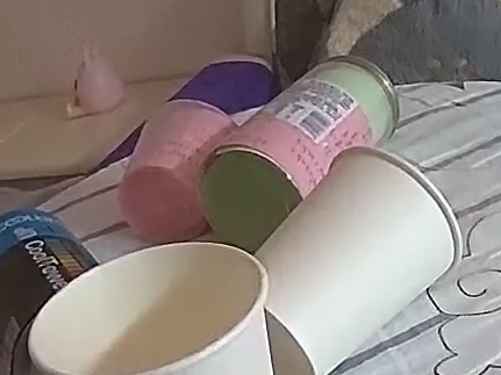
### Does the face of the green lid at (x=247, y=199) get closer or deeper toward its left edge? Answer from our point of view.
Deeper

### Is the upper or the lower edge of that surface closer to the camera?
Upper

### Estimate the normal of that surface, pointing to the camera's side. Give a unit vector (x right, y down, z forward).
[-0.52, 0.43, -0.74]

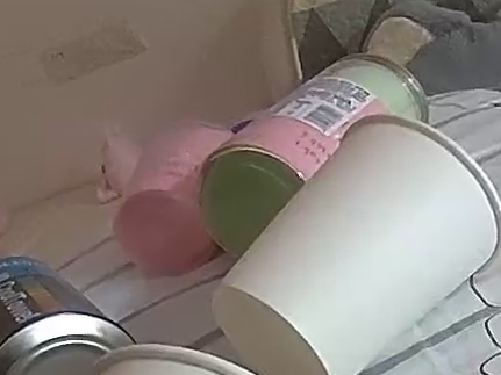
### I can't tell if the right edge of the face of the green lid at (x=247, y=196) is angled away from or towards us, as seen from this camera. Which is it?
Towards

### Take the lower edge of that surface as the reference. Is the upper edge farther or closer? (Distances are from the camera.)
Closer

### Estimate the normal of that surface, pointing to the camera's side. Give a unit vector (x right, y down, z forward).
[-0.54, 0.39, -0.75]

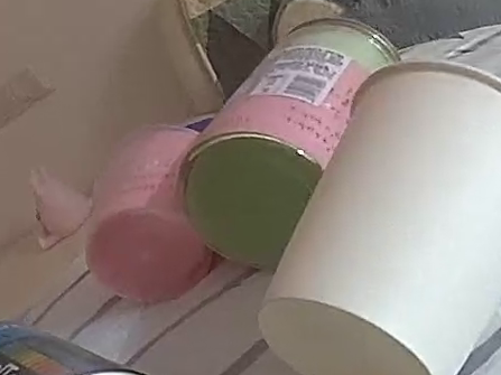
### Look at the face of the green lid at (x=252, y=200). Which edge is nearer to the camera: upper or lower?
Upper

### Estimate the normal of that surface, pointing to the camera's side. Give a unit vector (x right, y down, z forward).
[-0.35, 0.50, -0.79]

